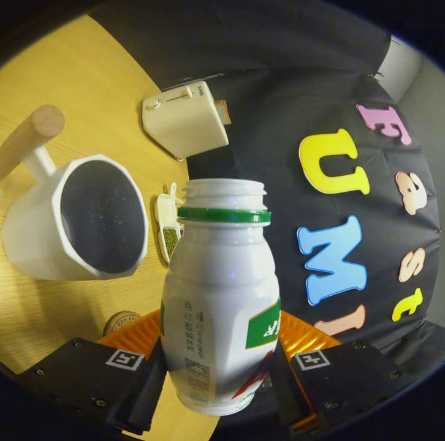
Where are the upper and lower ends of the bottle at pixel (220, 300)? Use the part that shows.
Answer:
(231, 179) and (208, 414)
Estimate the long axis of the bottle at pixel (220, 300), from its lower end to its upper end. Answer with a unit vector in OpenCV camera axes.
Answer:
x=0.08, y=-0.99, z=0.11
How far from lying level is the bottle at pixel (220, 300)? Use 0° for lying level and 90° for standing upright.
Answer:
18°
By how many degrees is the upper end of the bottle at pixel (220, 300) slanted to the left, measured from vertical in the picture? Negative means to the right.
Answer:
-5
